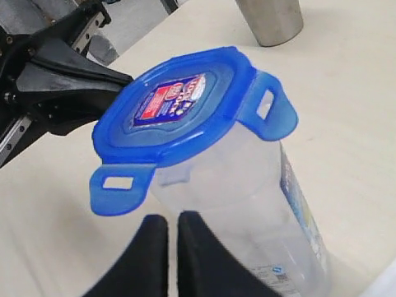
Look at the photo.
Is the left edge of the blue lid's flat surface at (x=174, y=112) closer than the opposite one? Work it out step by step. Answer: Normal (right, down, forward): x=-0.40, y=-0.70, z=-0.60
Result: Nope
